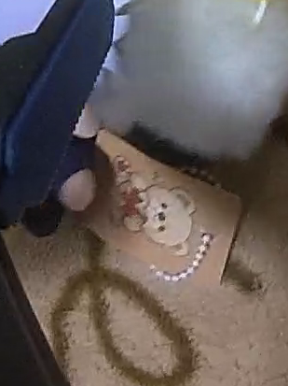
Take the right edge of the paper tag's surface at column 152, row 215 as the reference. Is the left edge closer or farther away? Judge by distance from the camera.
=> farther away
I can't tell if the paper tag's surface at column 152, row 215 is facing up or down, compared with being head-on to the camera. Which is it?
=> down
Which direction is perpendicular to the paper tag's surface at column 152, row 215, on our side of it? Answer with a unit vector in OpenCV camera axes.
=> x=-0.54, y=0.41, z=-0.74
